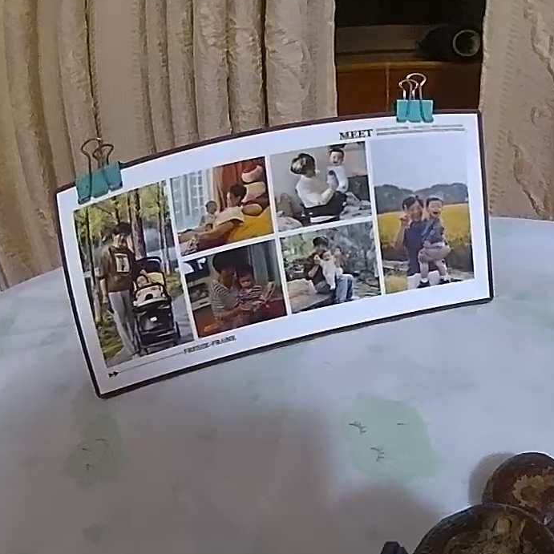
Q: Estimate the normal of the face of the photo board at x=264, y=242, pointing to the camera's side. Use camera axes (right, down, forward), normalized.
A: x=0.05, y=0.11, z=-0.99
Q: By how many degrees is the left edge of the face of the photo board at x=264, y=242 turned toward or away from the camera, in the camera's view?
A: Toward by 1 degree
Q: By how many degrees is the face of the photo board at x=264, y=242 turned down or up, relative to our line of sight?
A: Down by 2 degrees
